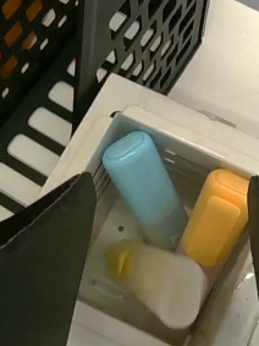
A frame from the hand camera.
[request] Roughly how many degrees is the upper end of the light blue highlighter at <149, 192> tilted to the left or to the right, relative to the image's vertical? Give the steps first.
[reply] Ends: upper <121, 137>; lower <177, 247>
Result: to the left by 27 degrees
